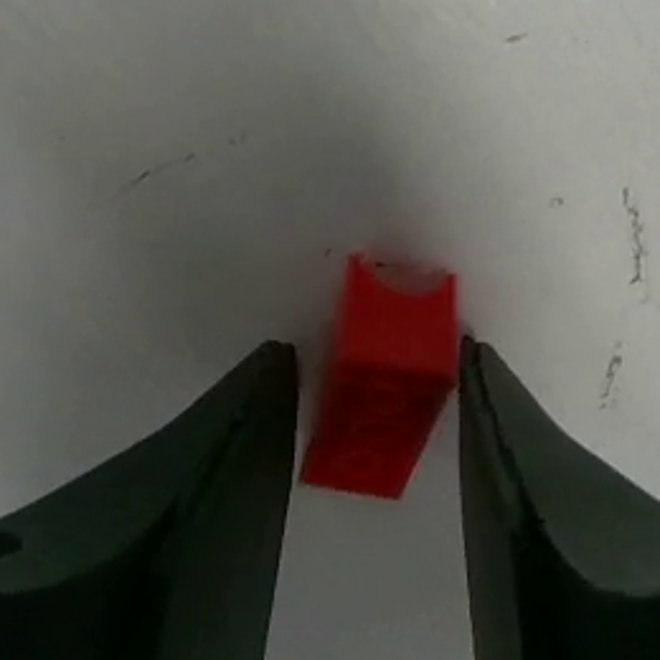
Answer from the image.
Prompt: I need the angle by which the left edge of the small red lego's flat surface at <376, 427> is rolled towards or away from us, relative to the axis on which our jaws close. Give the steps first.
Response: Normal (right, down, forward): [-0.08, 0.71, -0.70]
Line between the fingertips: [1.00, 0.01, -0.09]
Result: 0°.

